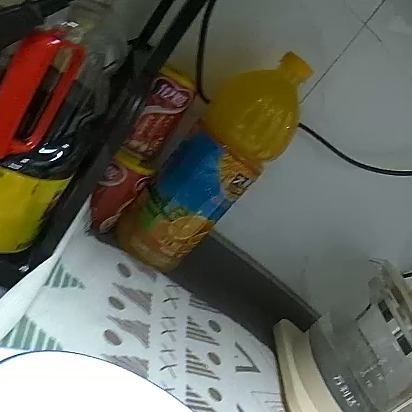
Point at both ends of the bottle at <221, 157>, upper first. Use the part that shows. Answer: <300, 57> and <137, 260>
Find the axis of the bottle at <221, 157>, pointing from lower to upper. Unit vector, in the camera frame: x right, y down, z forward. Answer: (0.63, -0.74, -0.24)
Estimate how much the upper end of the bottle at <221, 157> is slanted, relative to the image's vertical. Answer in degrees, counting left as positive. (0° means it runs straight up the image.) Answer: -39
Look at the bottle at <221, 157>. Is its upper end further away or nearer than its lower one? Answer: nearer
